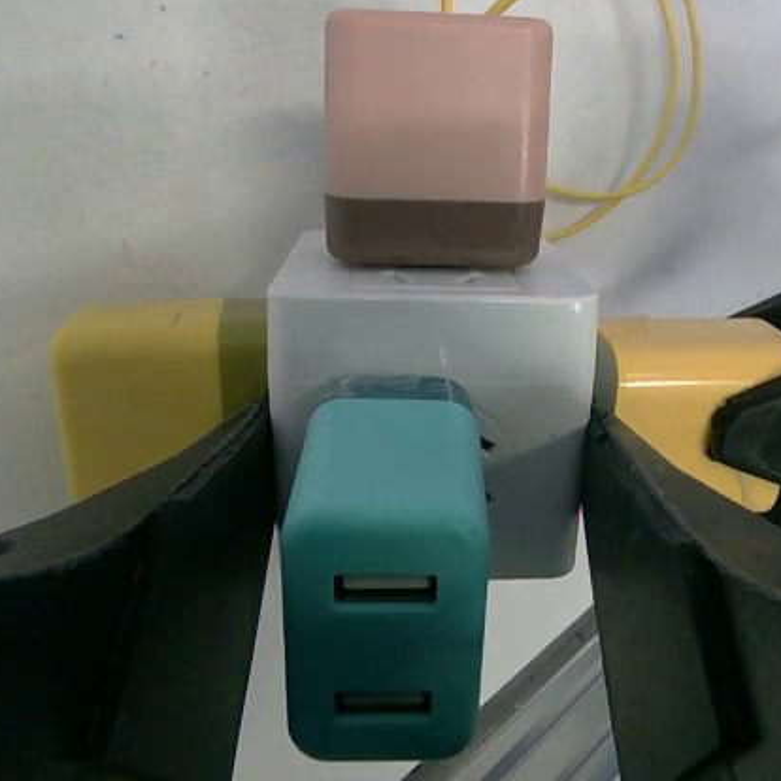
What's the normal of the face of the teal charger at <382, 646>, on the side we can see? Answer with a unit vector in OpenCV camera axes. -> [-0.03, 0.37, -0.93]
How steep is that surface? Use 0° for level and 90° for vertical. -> 41 degrees
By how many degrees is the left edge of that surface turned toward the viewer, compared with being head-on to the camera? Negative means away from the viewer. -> -2
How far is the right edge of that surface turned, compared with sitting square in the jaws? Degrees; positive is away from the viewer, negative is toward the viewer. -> 4
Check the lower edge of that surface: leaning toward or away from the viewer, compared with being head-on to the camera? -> away
